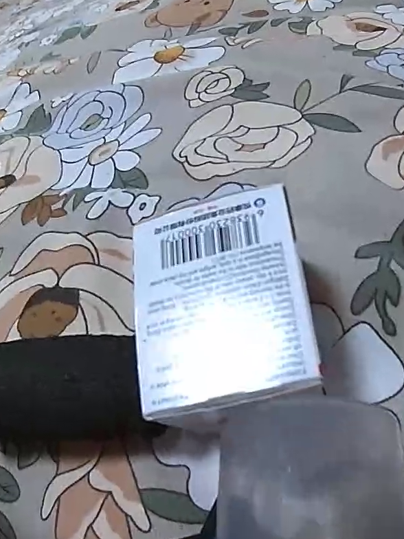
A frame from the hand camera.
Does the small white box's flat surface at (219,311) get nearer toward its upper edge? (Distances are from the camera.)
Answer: no
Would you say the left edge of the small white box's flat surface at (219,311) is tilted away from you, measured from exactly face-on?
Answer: yes
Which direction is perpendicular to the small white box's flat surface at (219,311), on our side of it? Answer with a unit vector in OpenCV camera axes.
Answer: (-0.32, -0.46, -0.83)
